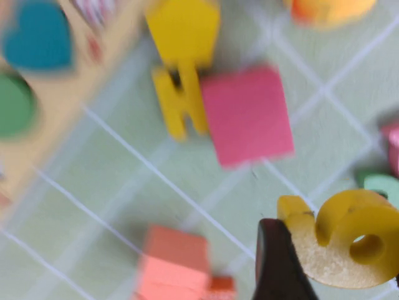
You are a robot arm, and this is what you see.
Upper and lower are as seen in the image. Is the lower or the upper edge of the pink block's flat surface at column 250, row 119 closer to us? upper
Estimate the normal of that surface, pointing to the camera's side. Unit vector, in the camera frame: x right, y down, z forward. (-0.06, 0.28, -0.96)
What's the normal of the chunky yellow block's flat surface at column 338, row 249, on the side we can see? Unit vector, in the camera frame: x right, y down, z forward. (-0.02, 0.21, -0.98)
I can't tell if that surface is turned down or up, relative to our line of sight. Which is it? down
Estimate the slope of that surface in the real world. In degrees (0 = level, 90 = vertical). 7 deg
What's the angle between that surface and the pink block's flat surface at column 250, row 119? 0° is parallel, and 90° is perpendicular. 5 deg
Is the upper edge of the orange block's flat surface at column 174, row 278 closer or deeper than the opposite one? closer
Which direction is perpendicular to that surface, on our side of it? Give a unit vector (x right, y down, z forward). (-0.01, 0.30, -0.95)
